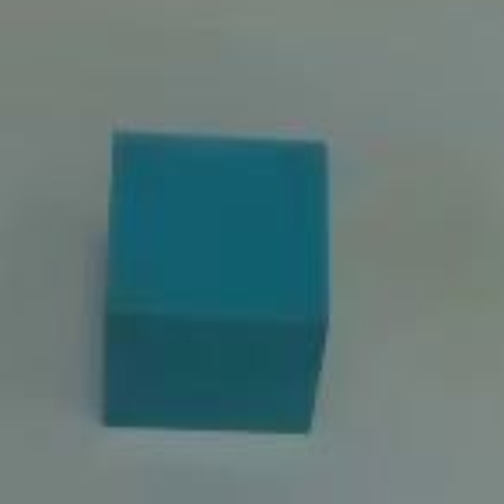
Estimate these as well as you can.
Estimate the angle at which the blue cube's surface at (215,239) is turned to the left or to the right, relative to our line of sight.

3° right.

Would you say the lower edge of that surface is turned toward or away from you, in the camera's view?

Toward.

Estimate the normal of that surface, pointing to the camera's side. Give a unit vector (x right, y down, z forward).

(0.05, -0.59, -0.80)

